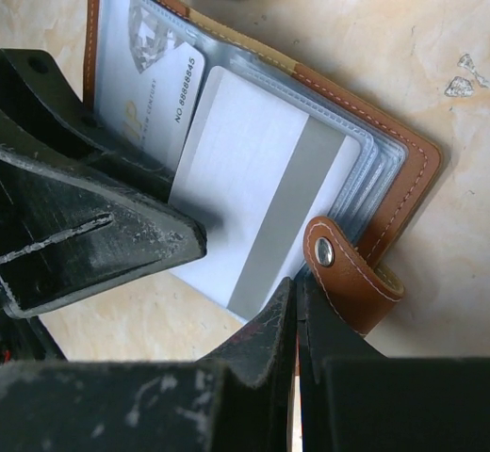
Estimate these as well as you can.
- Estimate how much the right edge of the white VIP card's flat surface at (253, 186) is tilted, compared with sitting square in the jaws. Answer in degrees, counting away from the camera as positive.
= -24
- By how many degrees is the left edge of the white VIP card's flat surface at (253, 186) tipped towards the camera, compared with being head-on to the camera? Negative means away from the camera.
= -32
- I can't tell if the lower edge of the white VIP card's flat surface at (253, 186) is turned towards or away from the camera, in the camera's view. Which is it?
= Away from the camera
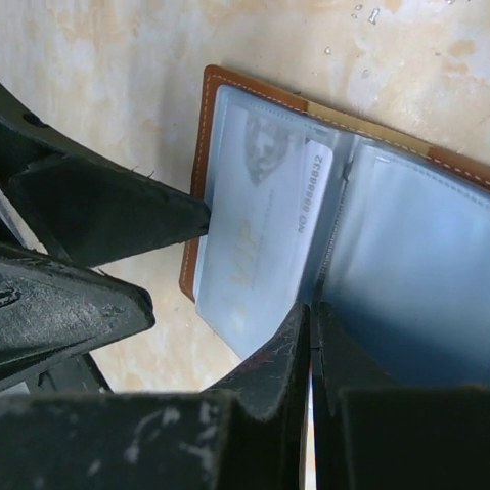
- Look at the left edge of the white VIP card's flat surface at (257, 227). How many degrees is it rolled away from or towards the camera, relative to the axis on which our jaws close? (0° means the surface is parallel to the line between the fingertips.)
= Away from the camera by 42 deg
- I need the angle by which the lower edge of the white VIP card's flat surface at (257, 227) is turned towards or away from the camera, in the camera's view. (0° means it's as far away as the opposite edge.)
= Away from the camera by 9 deg
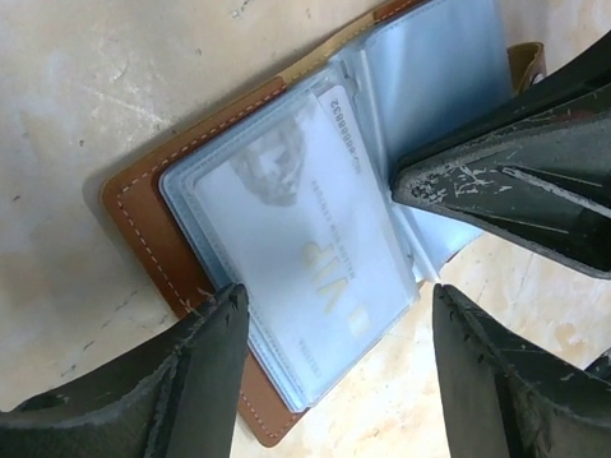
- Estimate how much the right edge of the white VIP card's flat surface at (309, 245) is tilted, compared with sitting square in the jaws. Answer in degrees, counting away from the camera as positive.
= 41
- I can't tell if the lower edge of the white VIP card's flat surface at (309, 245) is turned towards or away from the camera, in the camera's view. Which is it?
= Away from the camera
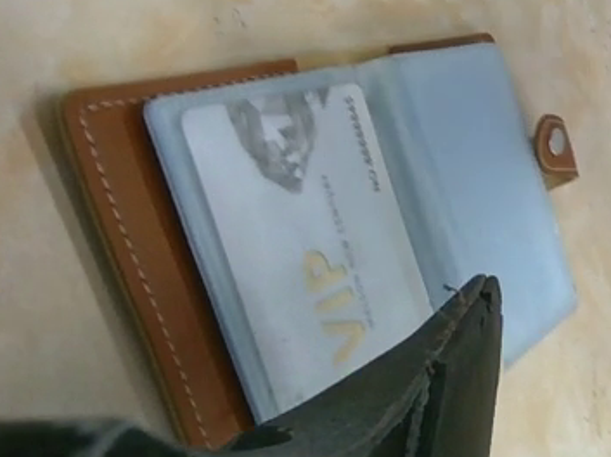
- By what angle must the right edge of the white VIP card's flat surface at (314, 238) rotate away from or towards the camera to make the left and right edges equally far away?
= Turn it towards the camera by 43 deg
